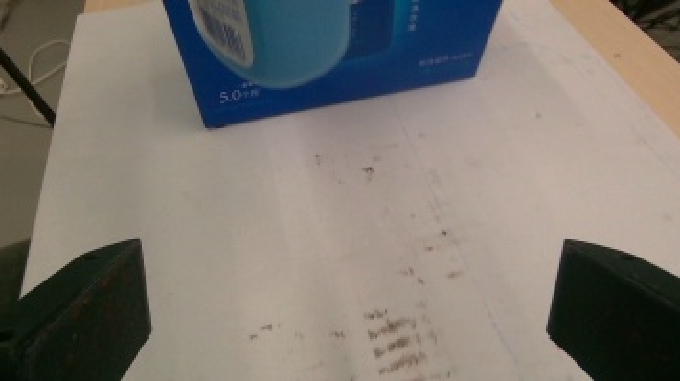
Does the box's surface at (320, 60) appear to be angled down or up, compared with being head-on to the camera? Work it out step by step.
Normal (right, down, forward): [0.27, 0.77, -0.58]
Result: down
